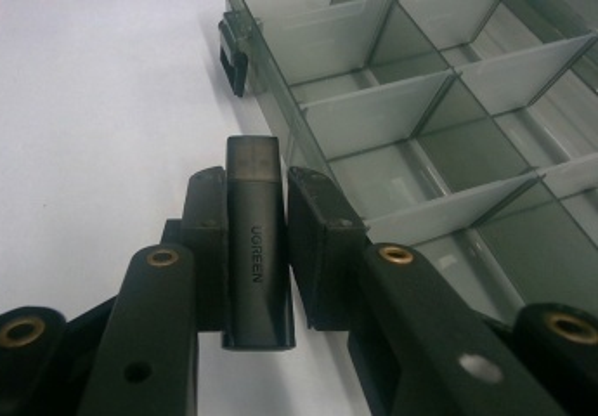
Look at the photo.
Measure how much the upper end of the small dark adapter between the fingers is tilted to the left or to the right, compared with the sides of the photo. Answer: left by 1°
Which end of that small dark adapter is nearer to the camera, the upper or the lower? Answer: lower
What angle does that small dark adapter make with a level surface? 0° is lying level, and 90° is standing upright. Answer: 1°
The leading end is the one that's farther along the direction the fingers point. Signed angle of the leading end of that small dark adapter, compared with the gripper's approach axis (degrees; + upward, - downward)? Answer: 46
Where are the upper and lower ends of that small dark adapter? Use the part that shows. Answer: 256,135 and 258,350
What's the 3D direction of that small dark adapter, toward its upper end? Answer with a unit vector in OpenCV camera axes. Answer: [-0.06, -0.90, 0.44]
